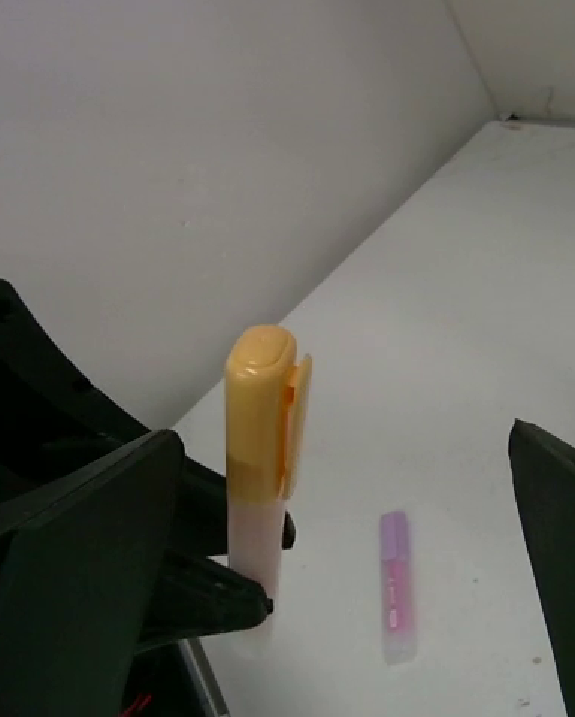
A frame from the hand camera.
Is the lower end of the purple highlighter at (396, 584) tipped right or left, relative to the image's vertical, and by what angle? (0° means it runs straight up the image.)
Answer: 2 degrees right
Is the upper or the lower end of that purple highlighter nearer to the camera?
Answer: lower
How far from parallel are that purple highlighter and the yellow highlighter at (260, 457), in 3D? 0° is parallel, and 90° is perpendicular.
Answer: 74 degrees
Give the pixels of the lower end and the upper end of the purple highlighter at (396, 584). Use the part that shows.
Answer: (399, 663) and (394, 511)
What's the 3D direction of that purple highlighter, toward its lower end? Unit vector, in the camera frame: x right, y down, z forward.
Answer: [-0.09, 0.72, -0.69]
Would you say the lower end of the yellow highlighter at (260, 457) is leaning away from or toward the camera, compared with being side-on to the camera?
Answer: away
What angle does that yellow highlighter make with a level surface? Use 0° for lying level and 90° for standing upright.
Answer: 50 degrees
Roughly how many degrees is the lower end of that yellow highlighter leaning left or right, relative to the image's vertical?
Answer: 3 degrees left
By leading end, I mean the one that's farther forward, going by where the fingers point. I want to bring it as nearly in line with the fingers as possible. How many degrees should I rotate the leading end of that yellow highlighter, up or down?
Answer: turn it 70 degrees down
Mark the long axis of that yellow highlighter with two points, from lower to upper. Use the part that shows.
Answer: (254, 598) and (266, 325)
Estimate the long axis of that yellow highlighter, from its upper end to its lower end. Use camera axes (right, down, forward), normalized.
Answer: [-0.06, 0.86, 0.51]
